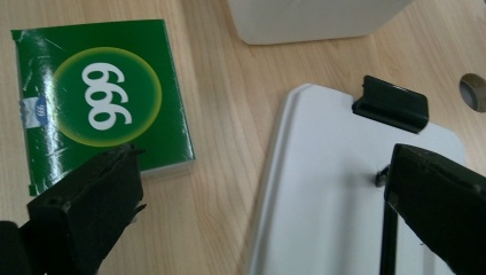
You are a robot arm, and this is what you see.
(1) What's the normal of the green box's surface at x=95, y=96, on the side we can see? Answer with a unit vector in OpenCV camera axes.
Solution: [0.21, -0.22, -0.95]
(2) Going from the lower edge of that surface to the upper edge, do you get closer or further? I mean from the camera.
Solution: further
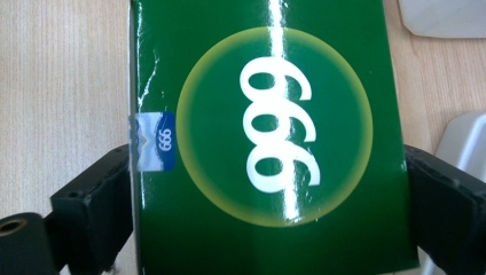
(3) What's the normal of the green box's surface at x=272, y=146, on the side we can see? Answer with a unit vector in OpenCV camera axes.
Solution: [0.10, -0.11, -0.99]
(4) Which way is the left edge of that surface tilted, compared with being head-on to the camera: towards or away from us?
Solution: towards
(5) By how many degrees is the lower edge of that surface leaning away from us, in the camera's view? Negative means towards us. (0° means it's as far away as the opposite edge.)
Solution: -4
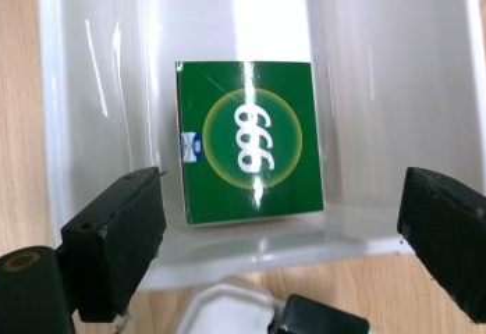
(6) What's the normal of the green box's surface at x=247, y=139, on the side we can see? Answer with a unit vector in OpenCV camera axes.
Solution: [0.14, -0.05, -0.99]
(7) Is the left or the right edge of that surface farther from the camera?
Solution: right
